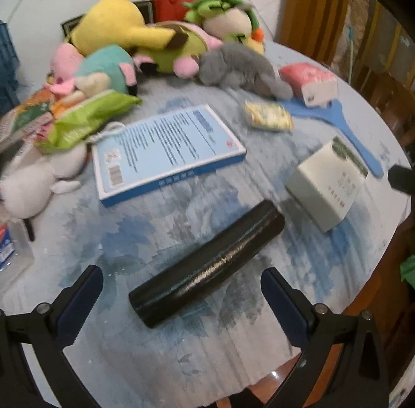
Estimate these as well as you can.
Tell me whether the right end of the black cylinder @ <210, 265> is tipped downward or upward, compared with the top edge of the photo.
up

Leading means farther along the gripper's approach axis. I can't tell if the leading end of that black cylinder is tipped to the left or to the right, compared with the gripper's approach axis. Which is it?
right

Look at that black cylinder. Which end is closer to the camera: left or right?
left

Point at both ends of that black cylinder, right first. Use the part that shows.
<277, 208> and <137, 315>

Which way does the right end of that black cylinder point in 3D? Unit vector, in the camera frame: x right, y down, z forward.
[0.77, -0.54, 0.34]

